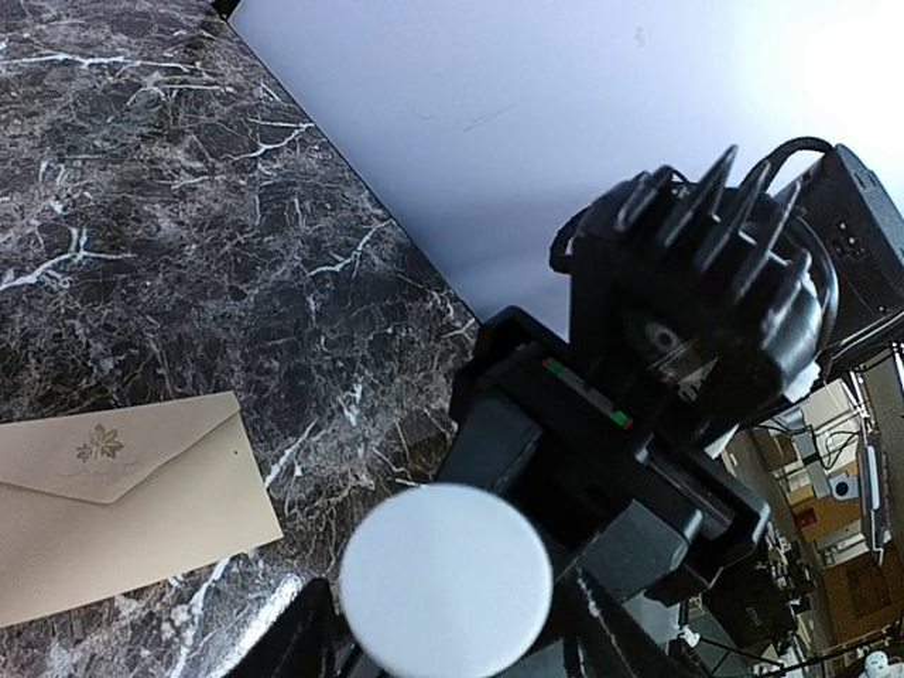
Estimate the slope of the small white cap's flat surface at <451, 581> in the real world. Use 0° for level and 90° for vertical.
43 degrees.
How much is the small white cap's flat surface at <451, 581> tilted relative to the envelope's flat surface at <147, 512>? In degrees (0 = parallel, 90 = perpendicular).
43 degrees.
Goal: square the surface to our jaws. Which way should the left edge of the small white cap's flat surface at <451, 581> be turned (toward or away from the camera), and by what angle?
Turn it 4 degrees away from the camera.
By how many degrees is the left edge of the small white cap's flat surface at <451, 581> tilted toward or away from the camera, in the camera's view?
4 degrees toward.
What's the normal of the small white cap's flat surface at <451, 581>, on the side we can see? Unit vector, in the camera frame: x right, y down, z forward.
(0.07, -0.49, -0.87)
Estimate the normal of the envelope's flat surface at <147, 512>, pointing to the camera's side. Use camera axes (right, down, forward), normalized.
(0.71, -0.46, -0.53)
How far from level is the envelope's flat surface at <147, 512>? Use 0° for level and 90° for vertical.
1 degree.
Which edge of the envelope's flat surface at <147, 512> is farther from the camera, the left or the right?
Right.
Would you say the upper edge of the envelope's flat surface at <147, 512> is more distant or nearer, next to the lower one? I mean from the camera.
More distant.
